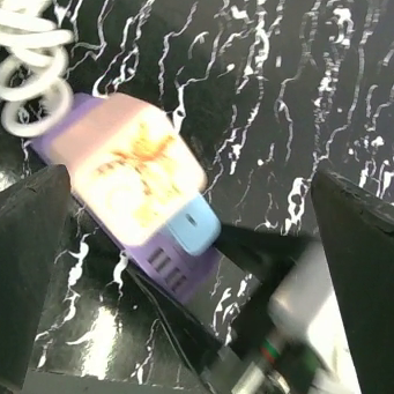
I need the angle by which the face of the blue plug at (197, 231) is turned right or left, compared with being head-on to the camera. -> right by 30°
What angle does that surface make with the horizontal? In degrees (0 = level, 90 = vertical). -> 13°
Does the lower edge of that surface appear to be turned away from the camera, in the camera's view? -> yes
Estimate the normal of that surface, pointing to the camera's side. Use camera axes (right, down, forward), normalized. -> [0.46, 0.31, -0.83]
